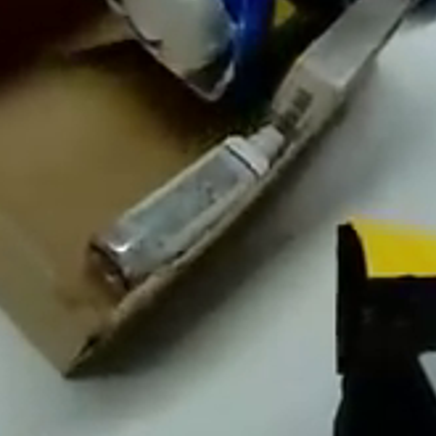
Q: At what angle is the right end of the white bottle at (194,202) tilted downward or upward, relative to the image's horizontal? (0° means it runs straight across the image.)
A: upward by 39°
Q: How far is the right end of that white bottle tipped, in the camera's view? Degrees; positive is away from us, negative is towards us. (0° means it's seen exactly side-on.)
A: 34
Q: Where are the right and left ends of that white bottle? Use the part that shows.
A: (277,129) and (106,270)
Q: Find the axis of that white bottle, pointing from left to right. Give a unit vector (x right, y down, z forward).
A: x=0.62, y=-0.57, z=0.55
